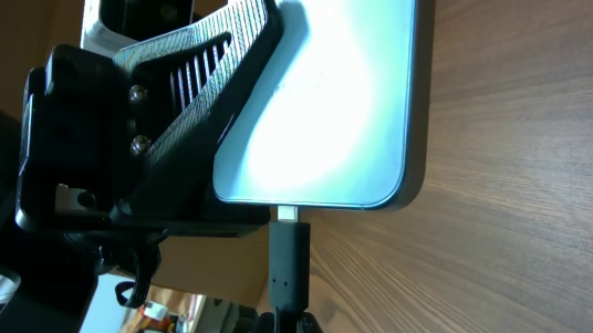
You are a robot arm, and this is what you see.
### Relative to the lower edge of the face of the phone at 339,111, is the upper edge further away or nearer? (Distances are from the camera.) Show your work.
Normal (right, down, forward): (-0.68, -0.16, -0.72)
Result: further away

